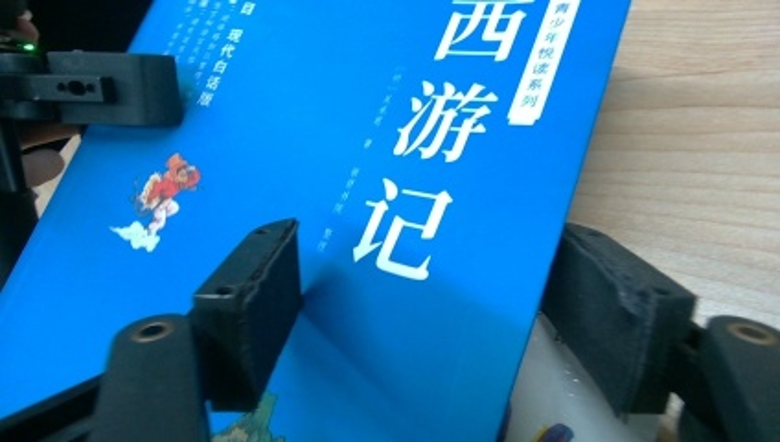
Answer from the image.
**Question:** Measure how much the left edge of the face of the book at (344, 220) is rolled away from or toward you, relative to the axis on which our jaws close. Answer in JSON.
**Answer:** {"direction": "away", "degrees": 23}

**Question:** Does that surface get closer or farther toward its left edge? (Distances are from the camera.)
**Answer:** Farther.

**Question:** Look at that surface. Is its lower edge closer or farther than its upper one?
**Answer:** Closer.

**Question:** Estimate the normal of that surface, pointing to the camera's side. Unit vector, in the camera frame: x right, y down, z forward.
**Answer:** [-0.38, -0.37, -0.85]

